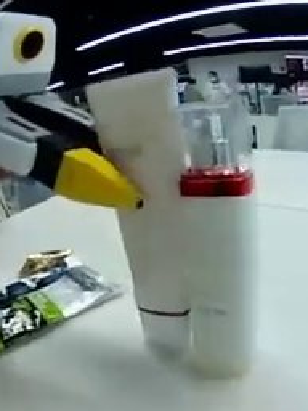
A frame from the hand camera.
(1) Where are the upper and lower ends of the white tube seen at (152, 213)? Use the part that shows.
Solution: (134, 72) and (165, 356)
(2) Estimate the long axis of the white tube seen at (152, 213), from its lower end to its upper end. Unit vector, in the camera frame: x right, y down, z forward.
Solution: [-0.10, -0.96, -0.24]
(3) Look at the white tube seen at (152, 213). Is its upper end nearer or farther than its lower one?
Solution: Nearer.
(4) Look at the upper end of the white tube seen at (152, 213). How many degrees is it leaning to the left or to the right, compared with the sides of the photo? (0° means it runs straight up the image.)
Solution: To the left by 6 degrees.
